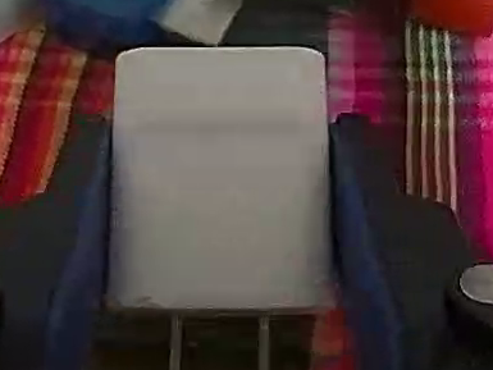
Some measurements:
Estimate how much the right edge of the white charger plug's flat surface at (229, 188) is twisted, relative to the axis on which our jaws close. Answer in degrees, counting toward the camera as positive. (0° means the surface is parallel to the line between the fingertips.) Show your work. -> Normal (right, down, forward): (-0.03, -0.22, -0.98)
Line between the fingertips: (1.00, 0.00, 0.05)
Result: 4
